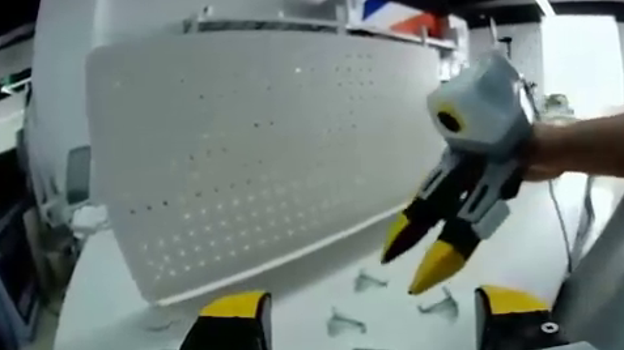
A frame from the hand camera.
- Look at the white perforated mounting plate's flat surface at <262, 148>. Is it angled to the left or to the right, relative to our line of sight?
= Right
